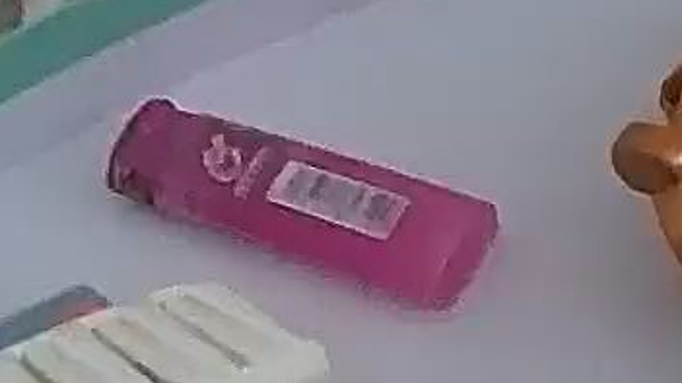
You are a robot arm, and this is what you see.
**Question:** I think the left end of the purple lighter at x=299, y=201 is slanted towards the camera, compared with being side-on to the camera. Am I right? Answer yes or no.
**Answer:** No.

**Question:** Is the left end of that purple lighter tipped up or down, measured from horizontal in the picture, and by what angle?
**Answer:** 18° up.

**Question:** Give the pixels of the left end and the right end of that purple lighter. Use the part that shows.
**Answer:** x=115, y=142 and x=483, y=265

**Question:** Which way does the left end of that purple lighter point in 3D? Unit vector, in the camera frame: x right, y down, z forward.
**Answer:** x=-0.78, y=-0.27, z=0.57

